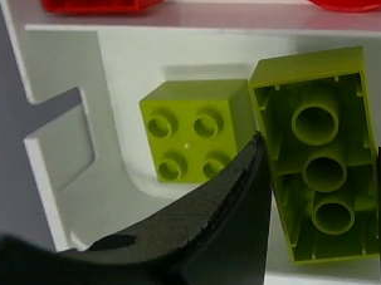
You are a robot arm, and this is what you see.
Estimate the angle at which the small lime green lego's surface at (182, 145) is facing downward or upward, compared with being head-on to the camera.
26° down
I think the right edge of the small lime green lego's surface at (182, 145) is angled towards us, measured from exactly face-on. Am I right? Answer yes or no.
yes
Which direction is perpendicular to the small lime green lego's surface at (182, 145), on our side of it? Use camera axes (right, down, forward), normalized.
(-0.37, 0.40, -0.84)
